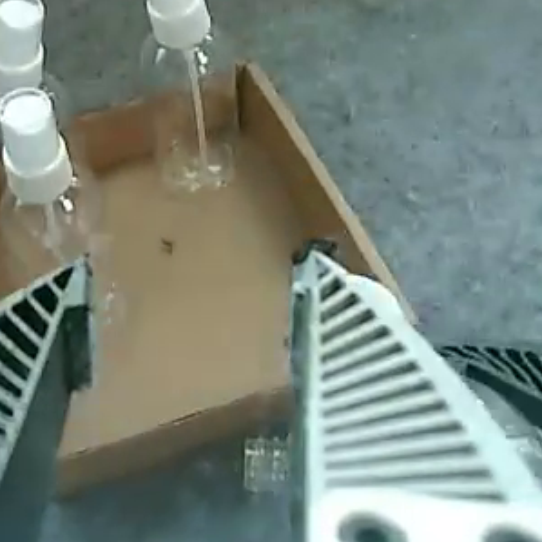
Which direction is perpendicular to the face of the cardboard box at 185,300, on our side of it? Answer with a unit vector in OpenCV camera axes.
(0.00, -0.49, -0.87)
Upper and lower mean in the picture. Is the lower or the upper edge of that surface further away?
Upper
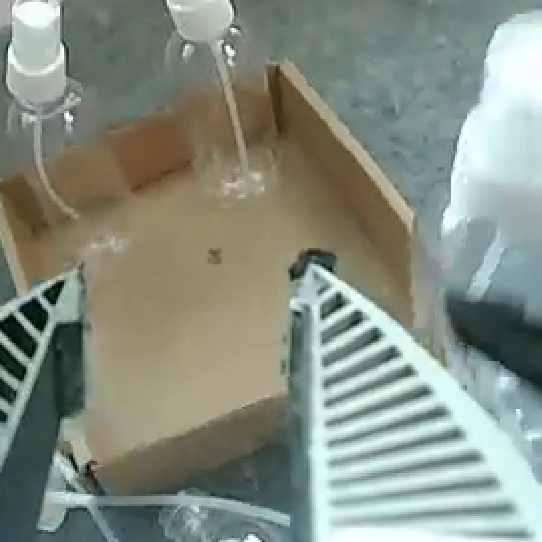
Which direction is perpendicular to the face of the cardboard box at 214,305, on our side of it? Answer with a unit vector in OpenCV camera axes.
(-0.12, -0.52, -0.84)
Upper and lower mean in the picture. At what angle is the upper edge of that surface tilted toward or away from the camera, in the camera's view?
Away by 30 deg
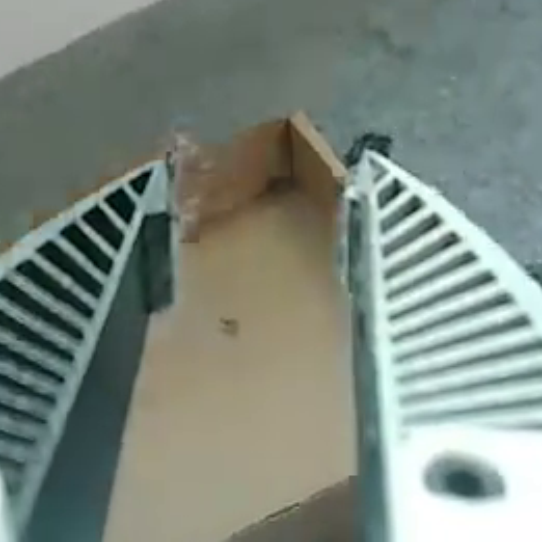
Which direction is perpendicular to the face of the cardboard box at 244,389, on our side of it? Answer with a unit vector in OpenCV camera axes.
(-0.15, -0.58, -0.80)
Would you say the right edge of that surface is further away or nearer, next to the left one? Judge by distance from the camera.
Nearer
